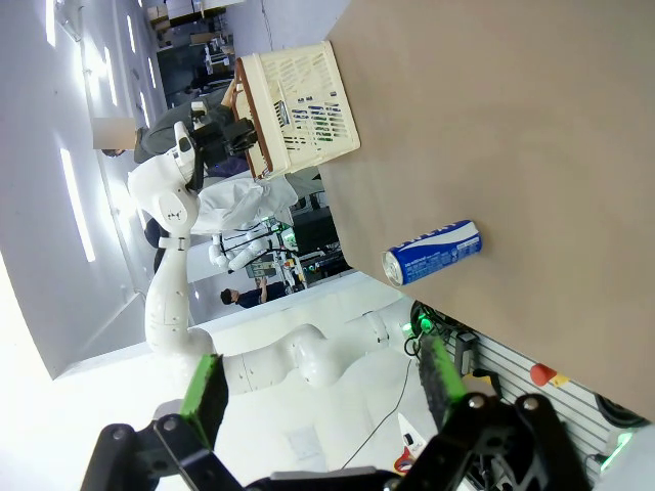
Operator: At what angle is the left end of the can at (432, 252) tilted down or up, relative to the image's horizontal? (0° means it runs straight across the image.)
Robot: 24° down
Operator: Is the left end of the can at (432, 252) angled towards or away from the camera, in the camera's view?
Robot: Towards
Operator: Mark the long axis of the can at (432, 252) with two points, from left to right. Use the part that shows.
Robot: (385, 272) and (478, 231)
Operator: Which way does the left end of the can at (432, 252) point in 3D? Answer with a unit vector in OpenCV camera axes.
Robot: [-0.91, 0.35, -0.21]
